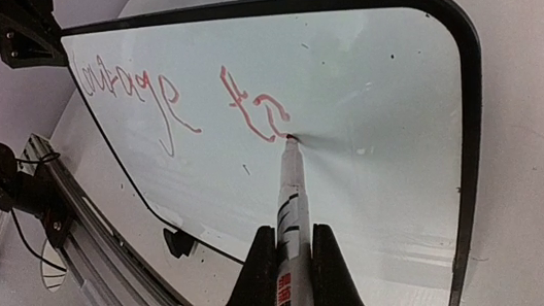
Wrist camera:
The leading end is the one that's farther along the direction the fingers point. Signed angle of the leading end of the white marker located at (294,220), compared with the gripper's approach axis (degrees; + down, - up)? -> 11
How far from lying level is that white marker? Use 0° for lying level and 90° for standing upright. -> 35 degrees
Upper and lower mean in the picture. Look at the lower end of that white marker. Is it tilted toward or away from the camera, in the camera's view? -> toward
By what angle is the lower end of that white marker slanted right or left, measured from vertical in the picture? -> 0 degrees
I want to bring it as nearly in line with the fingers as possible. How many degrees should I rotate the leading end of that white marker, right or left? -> 0 degrees
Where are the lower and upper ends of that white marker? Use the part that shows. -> (294,305) and (294,135)
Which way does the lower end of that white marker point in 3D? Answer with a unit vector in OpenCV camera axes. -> x=-0.06, y=0.50, z=-0.86
